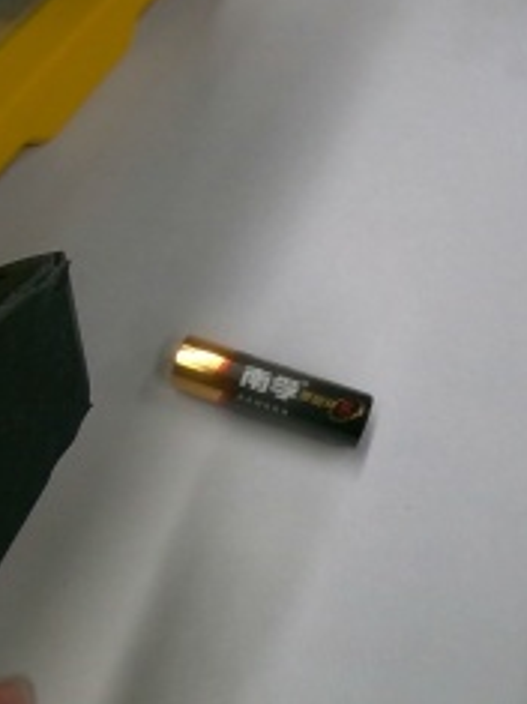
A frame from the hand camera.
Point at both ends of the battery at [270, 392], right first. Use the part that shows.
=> [367, 422] and [172, 361]
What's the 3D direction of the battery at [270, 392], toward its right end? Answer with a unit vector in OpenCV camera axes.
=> [0.94, 0.29, -0.17]
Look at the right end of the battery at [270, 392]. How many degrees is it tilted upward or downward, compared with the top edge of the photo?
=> 17 degrees down
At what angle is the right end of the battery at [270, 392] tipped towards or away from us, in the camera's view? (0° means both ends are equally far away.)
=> 8 degrees towards
